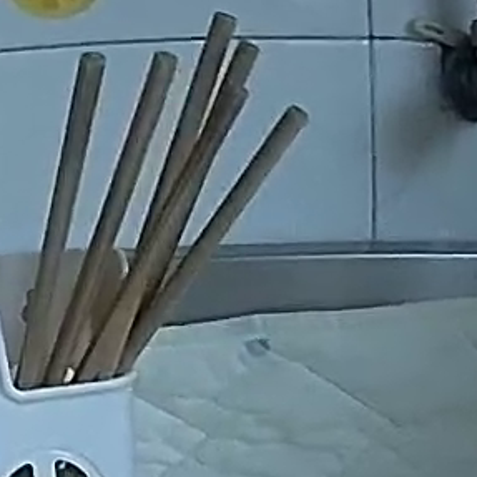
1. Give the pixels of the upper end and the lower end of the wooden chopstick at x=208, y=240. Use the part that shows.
x=302, y=109 and x=114, y=372
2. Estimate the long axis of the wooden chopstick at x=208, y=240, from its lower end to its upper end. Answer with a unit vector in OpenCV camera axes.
(0.54, -0.74, -0.41)
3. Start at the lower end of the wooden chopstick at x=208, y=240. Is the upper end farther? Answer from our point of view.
no
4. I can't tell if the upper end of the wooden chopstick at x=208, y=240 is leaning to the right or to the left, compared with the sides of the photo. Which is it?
right
